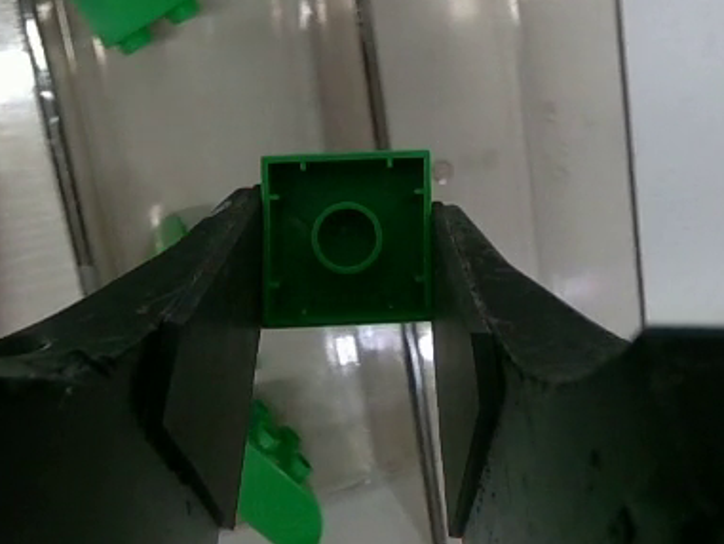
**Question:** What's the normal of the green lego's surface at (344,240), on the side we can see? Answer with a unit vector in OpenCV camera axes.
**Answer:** (0.06, 0.07, -1.00)

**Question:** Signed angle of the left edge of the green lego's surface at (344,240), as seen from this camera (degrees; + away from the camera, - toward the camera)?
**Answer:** -2

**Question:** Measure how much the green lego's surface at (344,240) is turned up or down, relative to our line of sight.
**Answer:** down by 2°

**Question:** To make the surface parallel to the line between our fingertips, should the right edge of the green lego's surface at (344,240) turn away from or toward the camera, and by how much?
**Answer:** turn it toward the camera by 5°

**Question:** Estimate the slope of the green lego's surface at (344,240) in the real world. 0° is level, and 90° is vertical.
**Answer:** 20°

